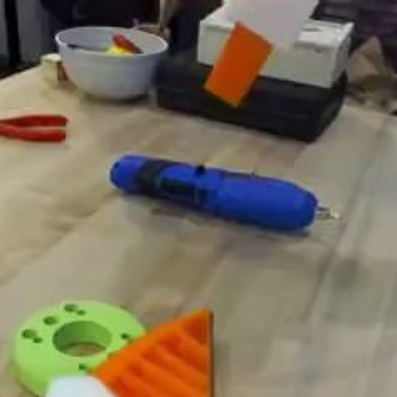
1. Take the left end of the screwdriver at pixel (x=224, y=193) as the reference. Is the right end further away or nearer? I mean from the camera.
nearer
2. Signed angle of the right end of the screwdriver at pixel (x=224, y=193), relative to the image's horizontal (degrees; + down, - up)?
13
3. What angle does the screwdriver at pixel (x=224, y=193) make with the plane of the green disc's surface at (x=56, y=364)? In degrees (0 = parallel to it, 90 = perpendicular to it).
1°
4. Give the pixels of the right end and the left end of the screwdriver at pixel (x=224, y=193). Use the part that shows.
(x=337, y=218) and (x=111, y=168)
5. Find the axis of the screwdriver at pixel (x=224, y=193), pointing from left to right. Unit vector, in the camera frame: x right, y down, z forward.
[0.93, 0.21, -0.30]
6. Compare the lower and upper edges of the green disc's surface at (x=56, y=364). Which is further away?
the upper edge
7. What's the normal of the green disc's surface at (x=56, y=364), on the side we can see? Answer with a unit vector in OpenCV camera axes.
[0.07, -0.89, -0.44]
